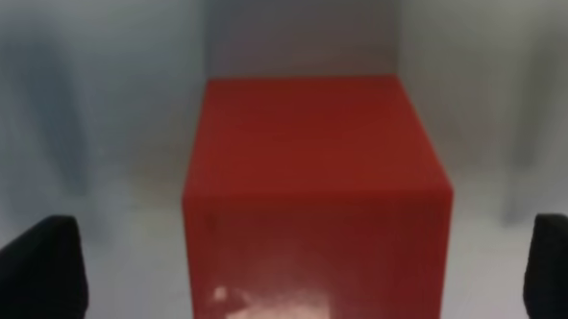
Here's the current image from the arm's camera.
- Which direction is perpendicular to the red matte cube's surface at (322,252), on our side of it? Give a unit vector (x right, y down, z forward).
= x=0.02, y=0.52, z=-0.85
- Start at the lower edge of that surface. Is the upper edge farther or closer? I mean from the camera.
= Closer.
